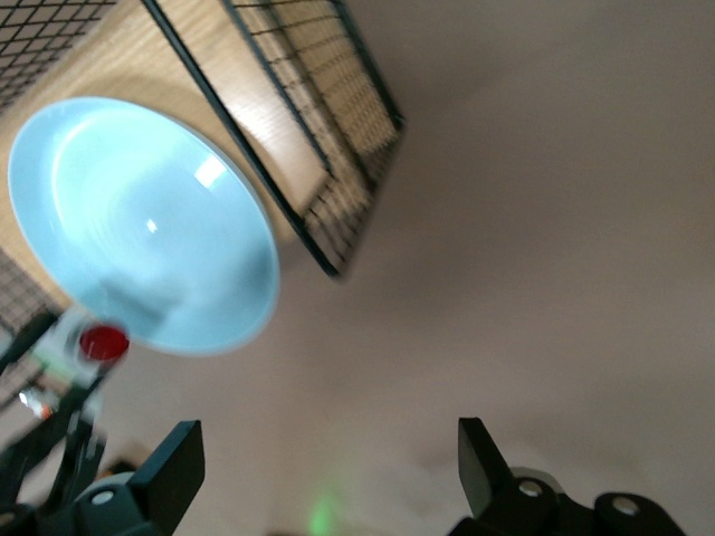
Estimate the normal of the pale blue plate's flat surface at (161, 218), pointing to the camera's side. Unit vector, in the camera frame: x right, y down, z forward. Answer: [-0.20, 0.53, -0.82]
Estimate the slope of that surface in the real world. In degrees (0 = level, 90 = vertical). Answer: 1 deg
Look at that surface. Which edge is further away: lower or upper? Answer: the lower edge
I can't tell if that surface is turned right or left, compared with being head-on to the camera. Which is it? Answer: left
